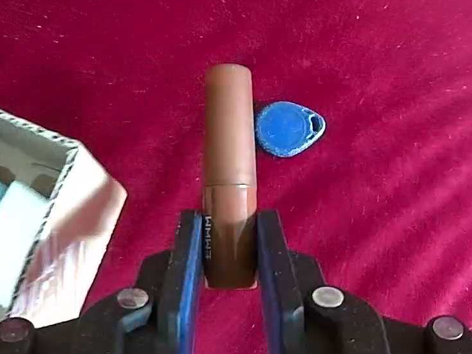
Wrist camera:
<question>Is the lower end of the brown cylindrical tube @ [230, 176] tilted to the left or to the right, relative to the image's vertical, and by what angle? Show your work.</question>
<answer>Ends: lower [232, 289]; upper [227, 64]
Result: to the right by 1°</answer>
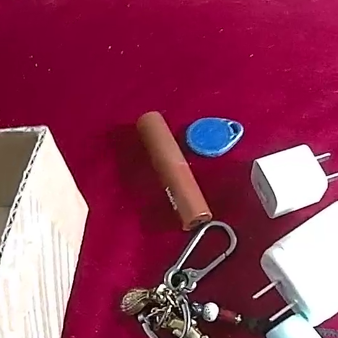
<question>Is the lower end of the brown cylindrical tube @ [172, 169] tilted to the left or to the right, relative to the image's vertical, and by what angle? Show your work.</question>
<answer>Ends: lower [199, 225]; upper [145, 113]
Result: to the right by 26°</answer>
